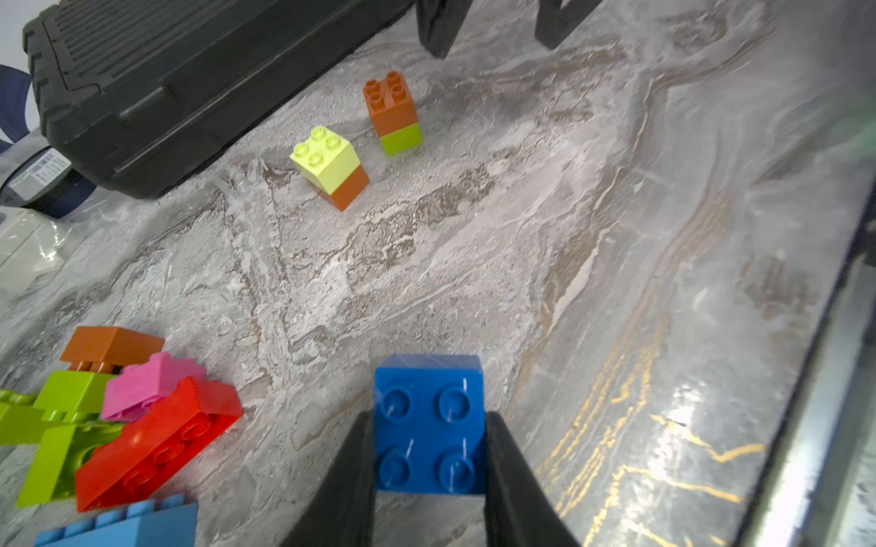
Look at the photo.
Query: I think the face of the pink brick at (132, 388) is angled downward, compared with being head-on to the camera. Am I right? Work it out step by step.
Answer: Normal (right, down, forward): (-0.15, -0.42, -0.90)
Result: nope
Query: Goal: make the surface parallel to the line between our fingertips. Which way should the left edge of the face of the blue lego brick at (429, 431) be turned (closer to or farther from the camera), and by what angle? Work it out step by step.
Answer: Normal (right, down, forward): (-0.07, -0.09, -0.99)
Line between the fingertips: (1.00, 0.00, 0.02)
Result: turn it closer to the camera by 5 degrees
